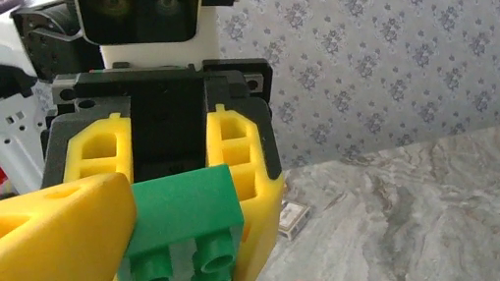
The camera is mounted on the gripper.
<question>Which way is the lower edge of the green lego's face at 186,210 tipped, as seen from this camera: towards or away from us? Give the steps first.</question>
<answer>Normal (right, down, forward): x=0.10, y=-0.60, z=-0.79
Result: Towards.</answer>
